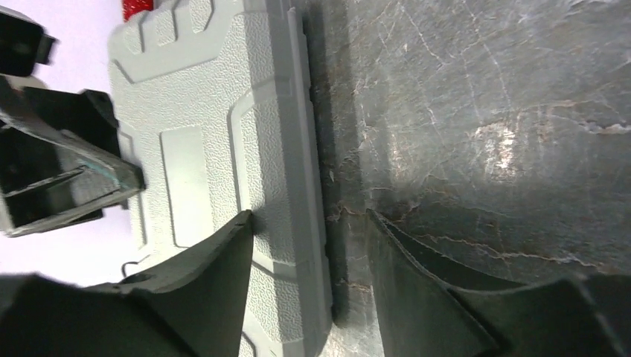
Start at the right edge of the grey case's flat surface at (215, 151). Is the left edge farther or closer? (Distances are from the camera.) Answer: farther
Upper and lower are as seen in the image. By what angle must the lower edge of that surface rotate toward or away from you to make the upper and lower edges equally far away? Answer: turn it toward me by 4 degrees
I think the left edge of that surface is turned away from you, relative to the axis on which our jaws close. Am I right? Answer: yes
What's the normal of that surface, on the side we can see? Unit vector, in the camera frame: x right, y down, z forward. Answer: x=-0.55, y=0.11, z=-0.83
